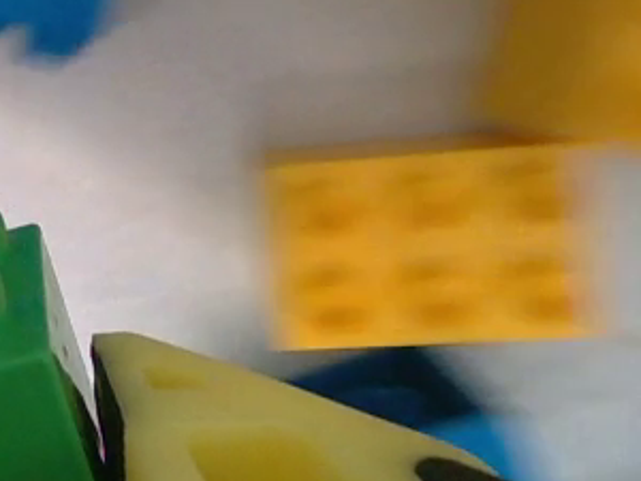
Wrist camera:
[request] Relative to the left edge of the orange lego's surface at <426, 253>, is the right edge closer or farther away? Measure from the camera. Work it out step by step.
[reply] Normal (right, down, forward): [0.24, 0.23, -0.94]
Result: farther away
